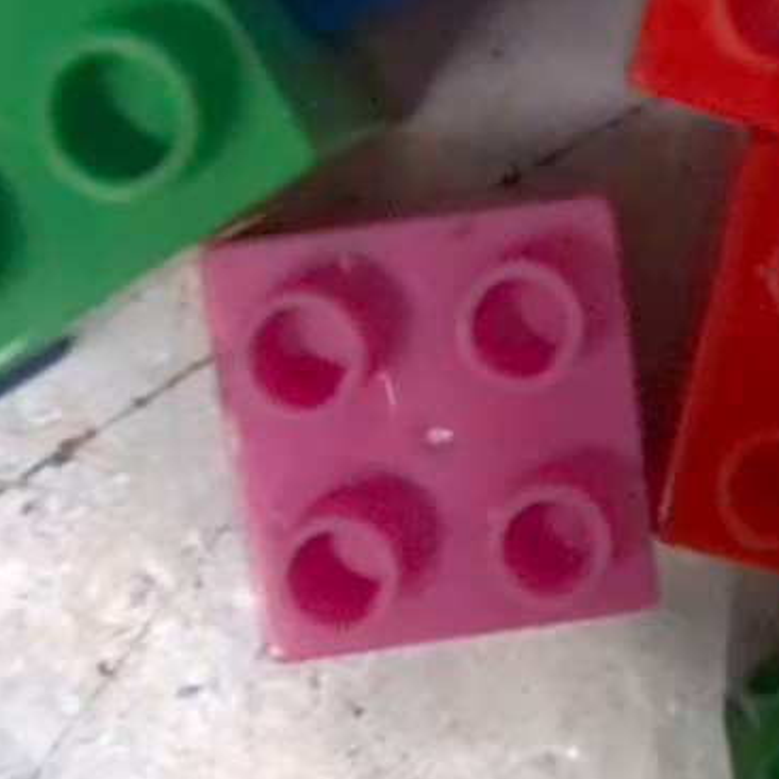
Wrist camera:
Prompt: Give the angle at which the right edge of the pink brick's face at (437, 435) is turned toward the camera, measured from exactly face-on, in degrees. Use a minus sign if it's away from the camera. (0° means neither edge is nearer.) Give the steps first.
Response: Normal (right, down, forward): (-0.10, 0.21, -0.97)
Result: 4

